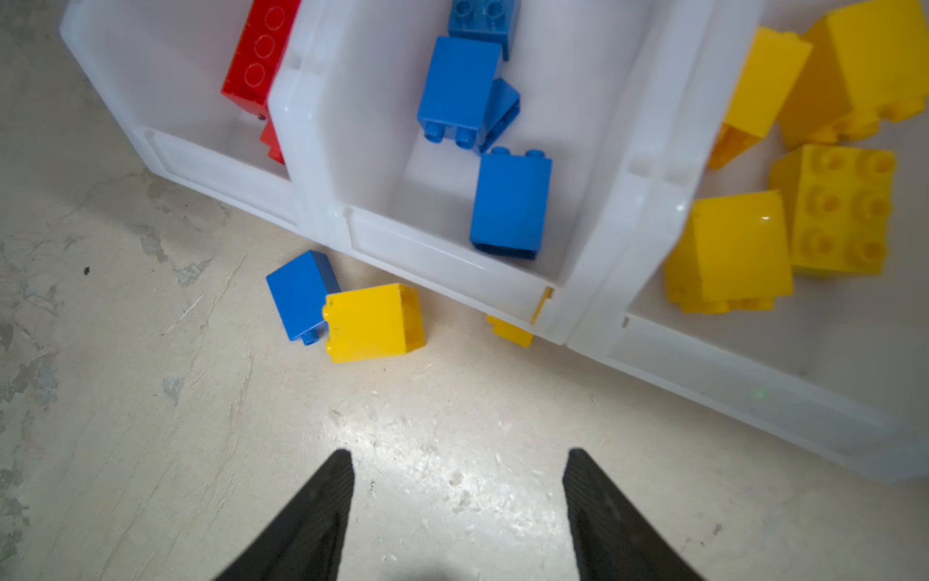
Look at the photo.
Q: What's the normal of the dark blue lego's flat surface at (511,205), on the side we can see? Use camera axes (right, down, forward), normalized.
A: [-0.18, -0.04, -0.98]
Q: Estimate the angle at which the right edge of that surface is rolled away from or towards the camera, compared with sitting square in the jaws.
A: 12 degrees towards
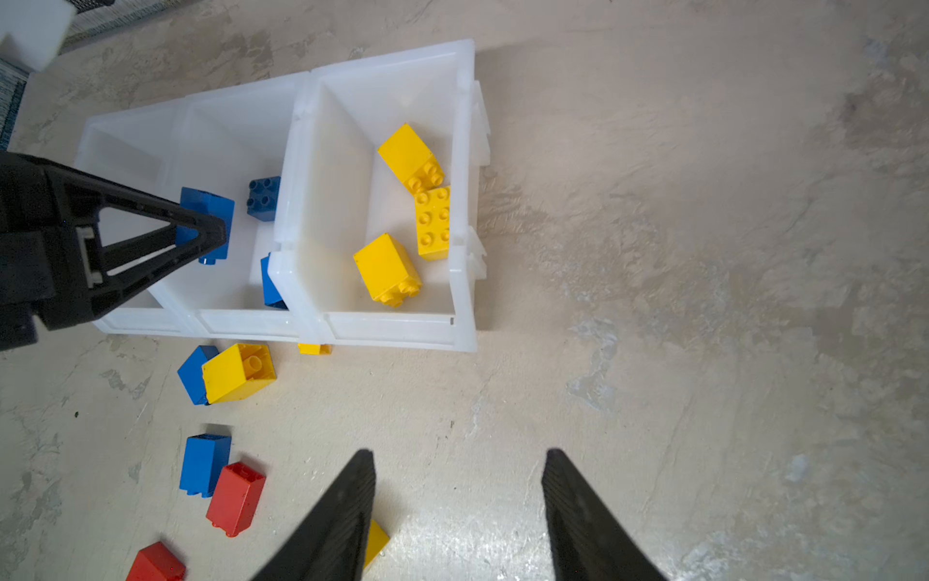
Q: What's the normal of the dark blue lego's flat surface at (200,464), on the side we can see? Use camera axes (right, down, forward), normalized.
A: [-0.24, -0.19, -0.95]
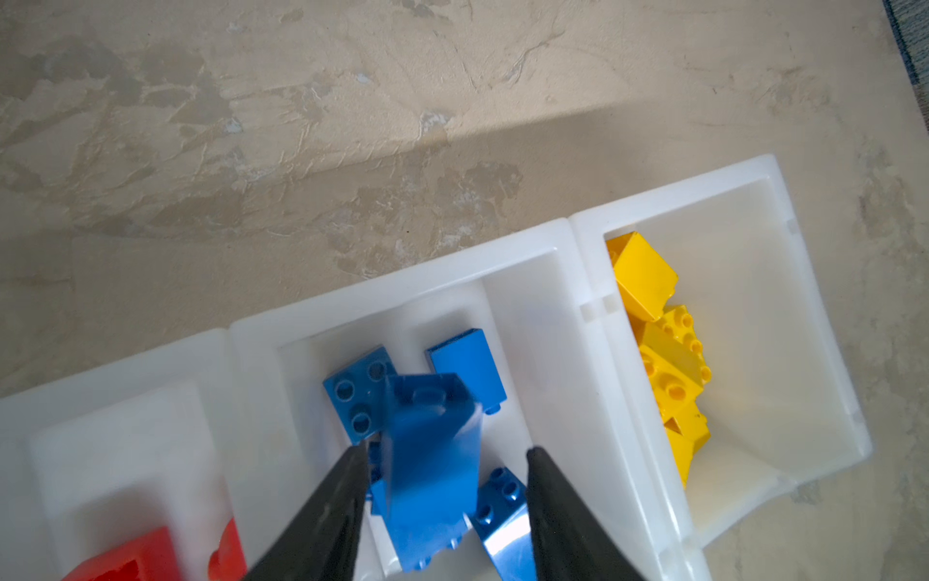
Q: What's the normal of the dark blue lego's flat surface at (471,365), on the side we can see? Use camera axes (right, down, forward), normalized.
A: [0.26, -0.12, -0.96]
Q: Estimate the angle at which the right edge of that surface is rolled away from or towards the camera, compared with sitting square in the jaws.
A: 12 degrees away
